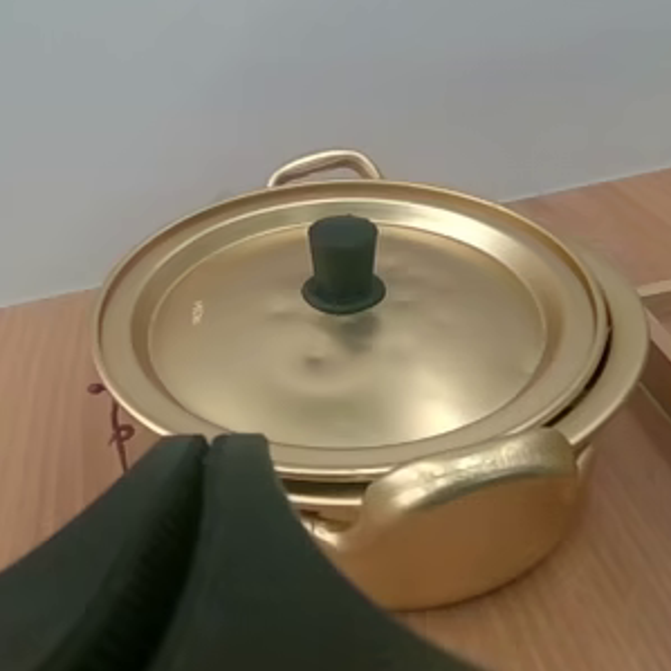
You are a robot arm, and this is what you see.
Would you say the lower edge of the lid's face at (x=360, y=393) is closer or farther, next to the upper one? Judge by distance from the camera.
closer
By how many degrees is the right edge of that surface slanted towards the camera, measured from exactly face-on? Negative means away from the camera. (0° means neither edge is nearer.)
2
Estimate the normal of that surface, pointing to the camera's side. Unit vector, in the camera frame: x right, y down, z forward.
(-0.04, -0.82, -0.57)
